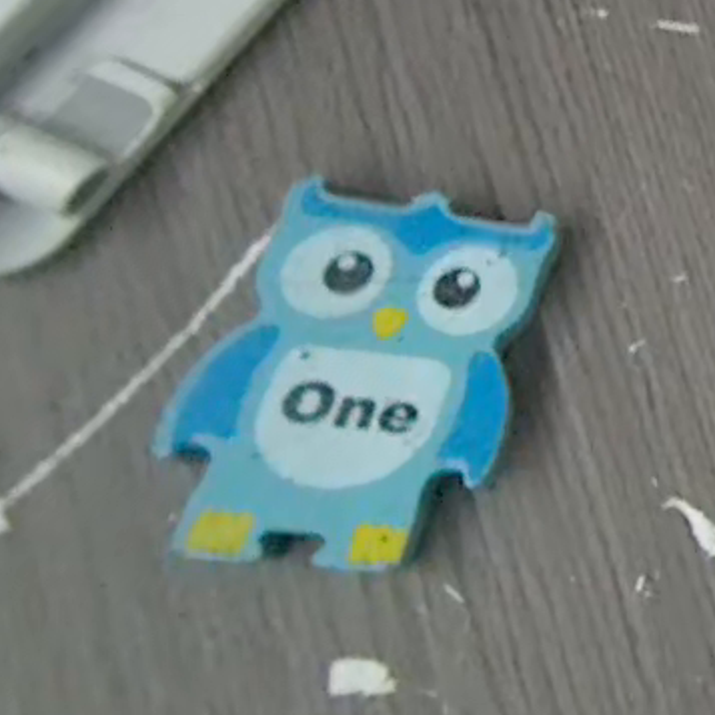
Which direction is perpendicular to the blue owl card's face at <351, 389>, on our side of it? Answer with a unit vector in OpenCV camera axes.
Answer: (-0.14, -0.14, -0.98)
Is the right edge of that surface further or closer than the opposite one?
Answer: Closer.
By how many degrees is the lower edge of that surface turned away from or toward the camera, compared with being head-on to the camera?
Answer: Toward the camera by 7 deg.
